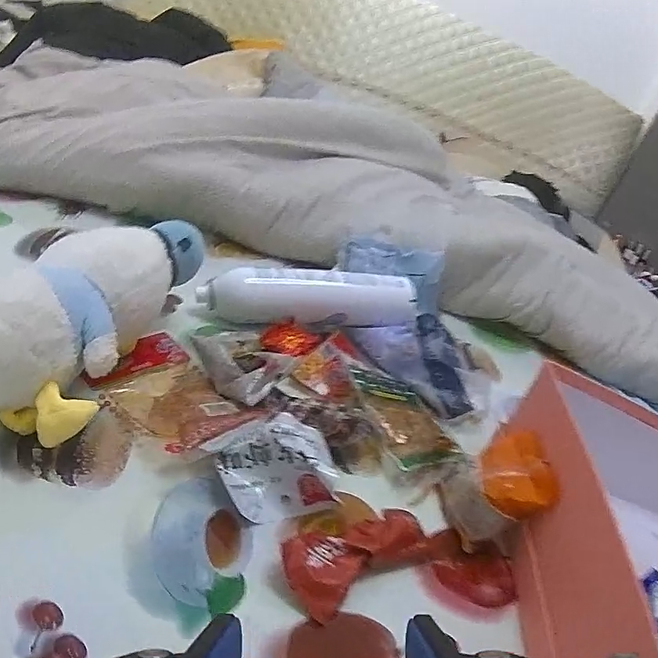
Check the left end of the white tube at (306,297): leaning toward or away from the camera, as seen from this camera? Toward
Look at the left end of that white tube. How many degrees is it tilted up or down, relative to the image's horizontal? Up by 2°
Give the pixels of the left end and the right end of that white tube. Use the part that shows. (195,296) and (416,303)
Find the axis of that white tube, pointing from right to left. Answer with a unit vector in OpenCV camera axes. x=-0.94, y=-0.02, z=-0.33
